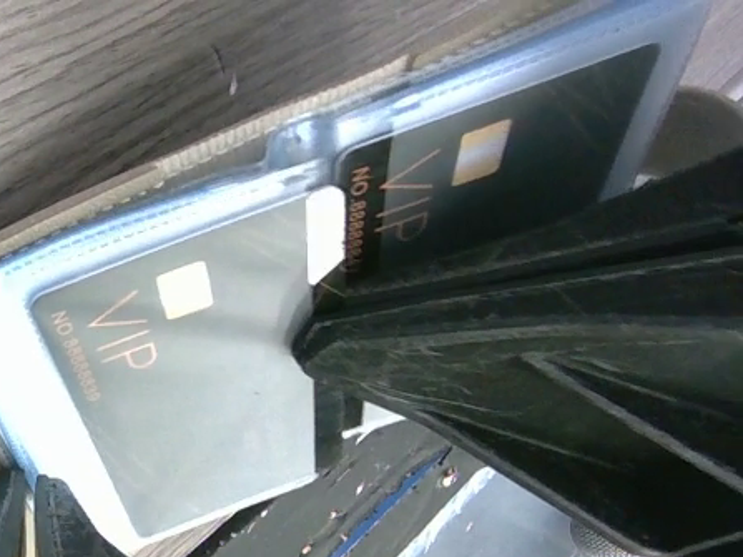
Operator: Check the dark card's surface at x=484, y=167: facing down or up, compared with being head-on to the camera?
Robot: down
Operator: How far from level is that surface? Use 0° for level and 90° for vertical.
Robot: 29°
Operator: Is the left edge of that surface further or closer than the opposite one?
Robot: closer
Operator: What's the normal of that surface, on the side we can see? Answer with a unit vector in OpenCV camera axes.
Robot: [0.50, 0.56, -0.66]
